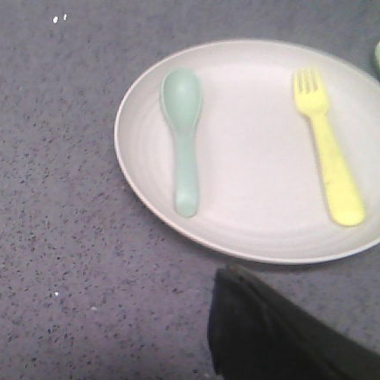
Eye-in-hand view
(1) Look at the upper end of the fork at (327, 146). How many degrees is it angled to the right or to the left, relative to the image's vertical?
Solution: Left by 17°.
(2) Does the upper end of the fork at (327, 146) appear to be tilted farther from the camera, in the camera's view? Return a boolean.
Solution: True
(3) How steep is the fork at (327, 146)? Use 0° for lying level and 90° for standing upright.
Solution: 0°.
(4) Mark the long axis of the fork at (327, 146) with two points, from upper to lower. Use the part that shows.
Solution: (303, 68) and (351, 225)
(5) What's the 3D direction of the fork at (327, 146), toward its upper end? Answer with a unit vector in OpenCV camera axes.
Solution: x=-0.05, y=-0.82, z=0.57
